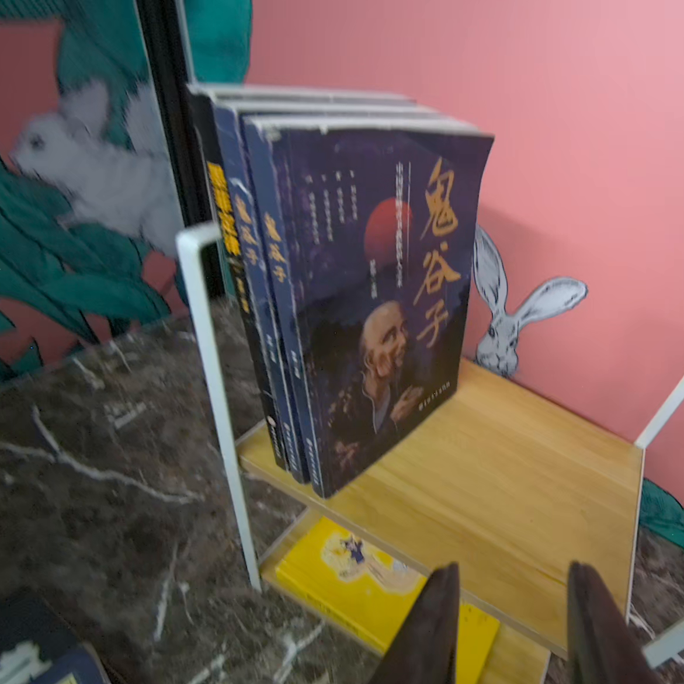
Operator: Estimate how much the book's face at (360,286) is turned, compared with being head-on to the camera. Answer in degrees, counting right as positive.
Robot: 44
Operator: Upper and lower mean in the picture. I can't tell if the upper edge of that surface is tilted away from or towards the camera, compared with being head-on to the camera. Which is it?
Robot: Towards the camera
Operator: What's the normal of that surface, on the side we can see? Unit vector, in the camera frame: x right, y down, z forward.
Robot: x=0.65, y=0.36, z=-0.67
